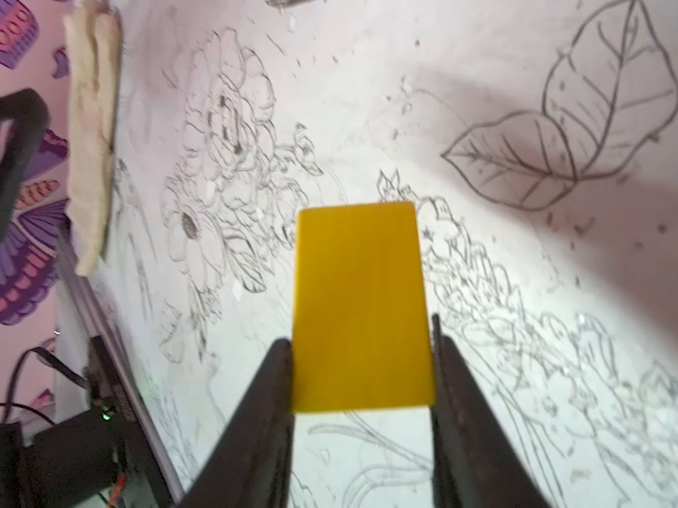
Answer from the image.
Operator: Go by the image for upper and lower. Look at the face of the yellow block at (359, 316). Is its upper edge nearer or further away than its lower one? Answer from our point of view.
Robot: further away
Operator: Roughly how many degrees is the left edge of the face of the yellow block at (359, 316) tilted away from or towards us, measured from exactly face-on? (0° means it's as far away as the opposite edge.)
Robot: away by 6 degrees
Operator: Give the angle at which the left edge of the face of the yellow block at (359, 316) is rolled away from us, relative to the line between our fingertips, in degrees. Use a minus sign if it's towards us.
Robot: 6
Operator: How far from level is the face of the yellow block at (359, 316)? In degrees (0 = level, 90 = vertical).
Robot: 51 degrees
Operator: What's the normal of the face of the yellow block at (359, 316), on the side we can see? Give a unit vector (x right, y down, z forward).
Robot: [-0.14, -0.28, -0.95]
